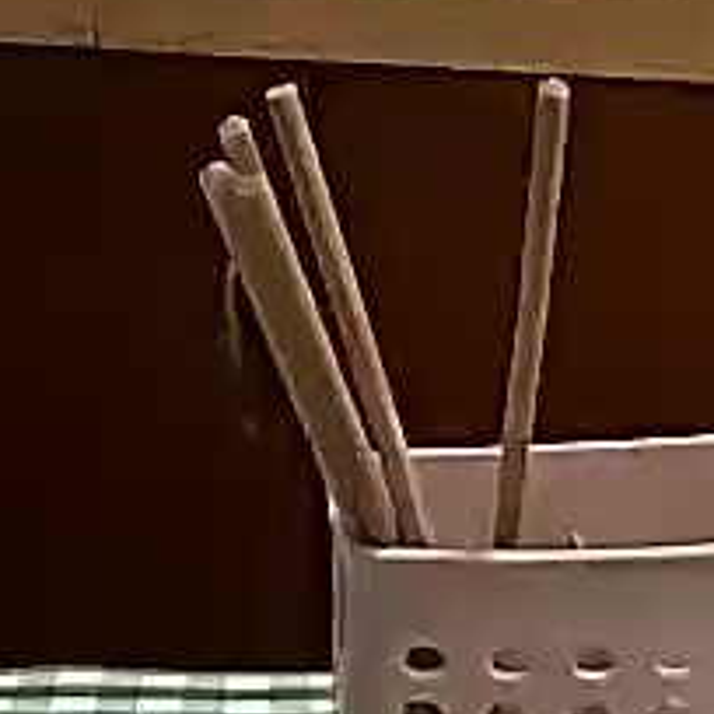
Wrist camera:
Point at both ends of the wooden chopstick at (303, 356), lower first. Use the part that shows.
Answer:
(381, 551) and (224, 160)
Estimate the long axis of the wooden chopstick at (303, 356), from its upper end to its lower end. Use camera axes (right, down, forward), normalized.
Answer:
[0.29, 0.75, 0.59]
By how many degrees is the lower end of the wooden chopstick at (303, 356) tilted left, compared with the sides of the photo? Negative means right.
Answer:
-22
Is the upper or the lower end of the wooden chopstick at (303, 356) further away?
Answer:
The lower end.
